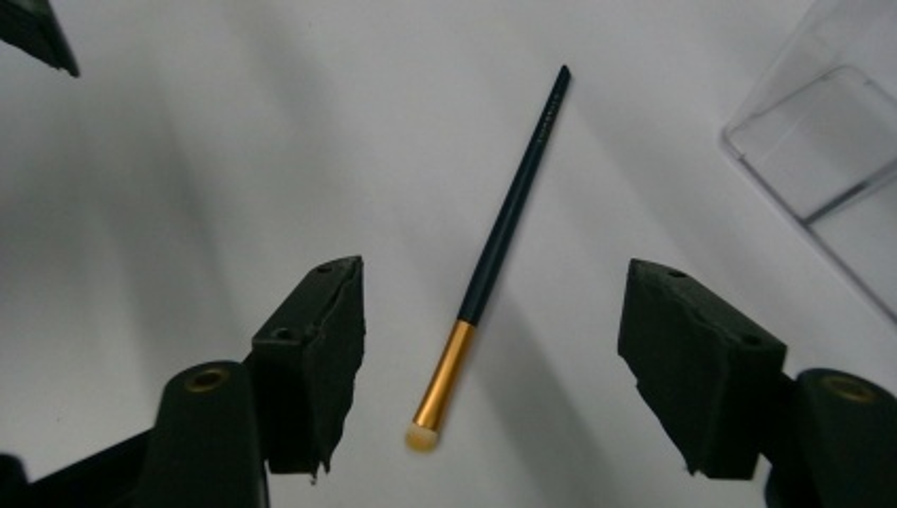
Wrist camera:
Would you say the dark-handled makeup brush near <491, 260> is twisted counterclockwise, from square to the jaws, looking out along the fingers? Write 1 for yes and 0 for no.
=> 0
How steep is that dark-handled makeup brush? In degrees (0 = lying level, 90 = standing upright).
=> 1 deg
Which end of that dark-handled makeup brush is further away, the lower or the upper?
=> the upper end
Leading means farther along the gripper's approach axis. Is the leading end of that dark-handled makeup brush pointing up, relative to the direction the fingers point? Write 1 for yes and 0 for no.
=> 1
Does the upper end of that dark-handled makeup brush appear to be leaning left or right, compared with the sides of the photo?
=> right
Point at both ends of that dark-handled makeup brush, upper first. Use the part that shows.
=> <568, 67> and <416, 450>
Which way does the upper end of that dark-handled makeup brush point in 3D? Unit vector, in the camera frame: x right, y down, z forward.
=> x=0.38, y=-0.89, z=0.27
